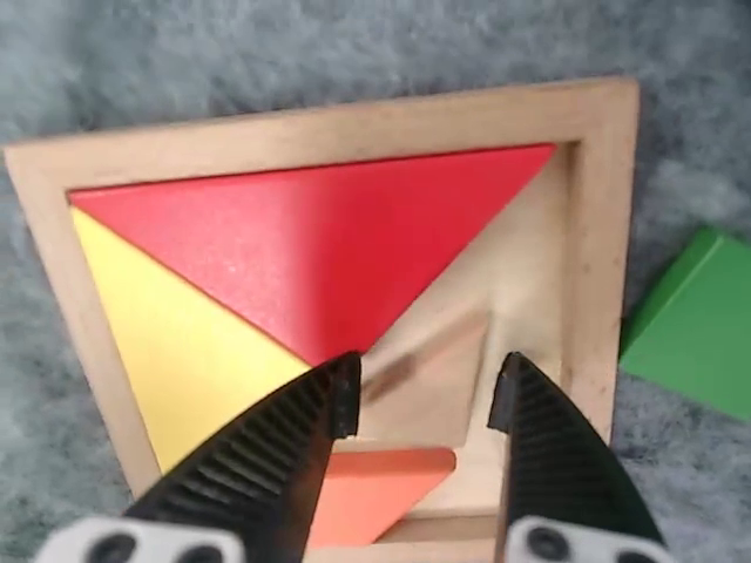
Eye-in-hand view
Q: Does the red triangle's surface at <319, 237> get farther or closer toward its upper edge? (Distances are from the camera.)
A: closer
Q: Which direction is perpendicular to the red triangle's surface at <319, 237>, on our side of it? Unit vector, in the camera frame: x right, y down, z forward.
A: (-0.04, 0.42, -0.91)
